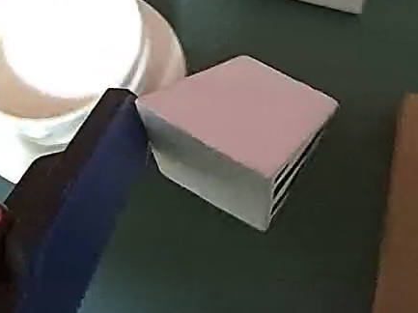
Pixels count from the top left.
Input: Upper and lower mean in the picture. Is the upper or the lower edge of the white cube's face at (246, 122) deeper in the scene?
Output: the upper edge
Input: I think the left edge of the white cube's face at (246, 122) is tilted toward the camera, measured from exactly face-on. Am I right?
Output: yes
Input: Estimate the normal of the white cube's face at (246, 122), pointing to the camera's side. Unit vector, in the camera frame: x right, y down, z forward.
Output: [0.09, -0.70, -0.71]
